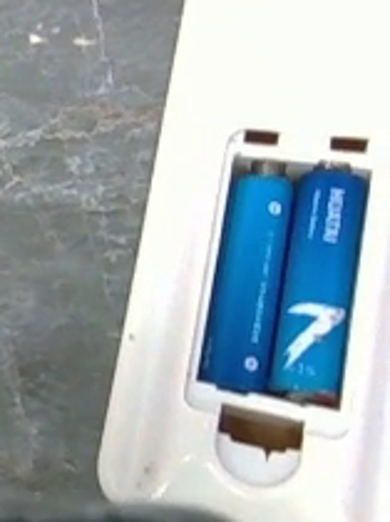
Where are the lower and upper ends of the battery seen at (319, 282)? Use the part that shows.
(304, 398) and (335, 166)

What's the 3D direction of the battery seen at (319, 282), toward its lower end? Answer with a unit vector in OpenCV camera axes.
[-0.15, 0.95, -0.29]

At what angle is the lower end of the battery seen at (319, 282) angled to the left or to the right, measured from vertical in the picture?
8 deg left

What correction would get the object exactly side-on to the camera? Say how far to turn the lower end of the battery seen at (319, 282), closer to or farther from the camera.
turn it 17 deg farther from the camera

